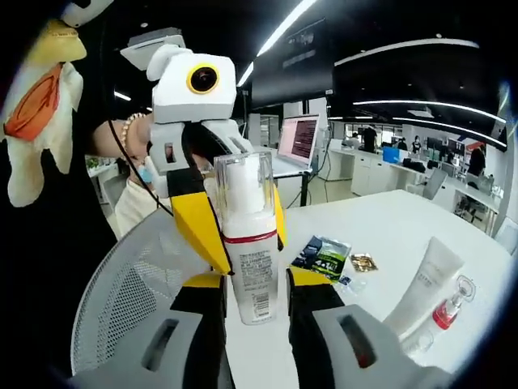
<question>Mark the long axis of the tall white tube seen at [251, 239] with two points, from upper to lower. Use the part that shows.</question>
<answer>[246, 153] and [258, 324]</answer>
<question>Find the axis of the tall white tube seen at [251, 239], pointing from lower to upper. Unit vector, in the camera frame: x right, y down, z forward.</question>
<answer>x=-0.05, y=-0.98, z=-0.19</answer>
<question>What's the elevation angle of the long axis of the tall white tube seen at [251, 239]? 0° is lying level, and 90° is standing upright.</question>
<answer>82 degrees</answer>
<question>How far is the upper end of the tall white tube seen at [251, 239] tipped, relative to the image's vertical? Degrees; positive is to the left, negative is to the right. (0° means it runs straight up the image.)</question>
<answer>4</answer>
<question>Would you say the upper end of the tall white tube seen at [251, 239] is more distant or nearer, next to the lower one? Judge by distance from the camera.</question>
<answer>nearer</answer>
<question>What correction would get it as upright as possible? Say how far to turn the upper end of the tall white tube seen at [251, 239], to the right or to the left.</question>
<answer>turn it right by 1 degree</answer>
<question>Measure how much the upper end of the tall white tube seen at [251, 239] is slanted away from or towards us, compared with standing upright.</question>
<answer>away by 8 degrees</answer>
